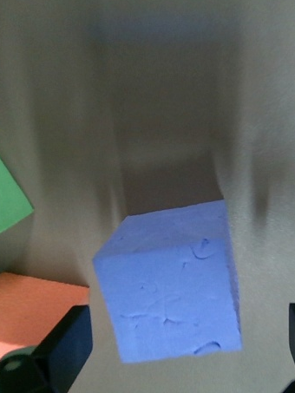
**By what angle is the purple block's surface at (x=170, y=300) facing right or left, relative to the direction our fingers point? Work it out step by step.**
Normal (right, down, forward): [-0.22, 0.27, -0.94]
Fingers: [0.18, -0.15, 0.97]
Result: left by 3°

